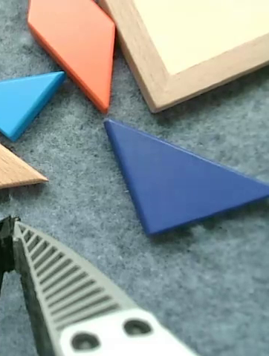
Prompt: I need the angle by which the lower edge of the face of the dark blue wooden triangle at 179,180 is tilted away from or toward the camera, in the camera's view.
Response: 5° toward the camera.

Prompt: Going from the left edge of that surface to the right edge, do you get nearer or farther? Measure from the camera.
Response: Farther.

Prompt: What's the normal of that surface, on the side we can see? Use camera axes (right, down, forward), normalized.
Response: (0.14, -0.09, -0.99)

